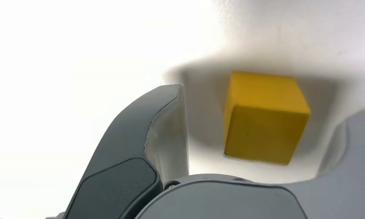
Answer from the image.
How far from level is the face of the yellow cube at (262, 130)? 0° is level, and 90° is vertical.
6 degrees
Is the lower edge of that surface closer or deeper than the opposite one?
deeper
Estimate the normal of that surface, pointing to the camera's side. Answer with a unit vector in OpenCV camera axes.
x=-0.15, y=0.51, z=-0.85
